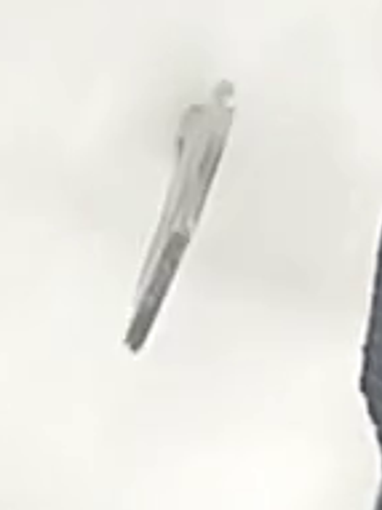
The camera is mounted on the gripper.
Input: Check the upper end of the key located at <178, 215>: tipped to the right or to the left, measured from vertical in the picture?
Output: Right.
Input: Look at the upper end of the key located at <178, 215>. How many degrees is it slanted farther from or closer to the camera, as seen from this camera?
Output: 33 degrees closer.
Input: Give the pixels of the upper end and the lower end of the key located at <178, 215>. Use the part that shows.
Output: <223, 79> and <132, 353>
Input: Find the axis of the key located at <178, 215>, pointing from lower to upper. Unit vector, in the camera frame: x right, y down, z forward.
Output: [0.27, -0.79, -0.55]
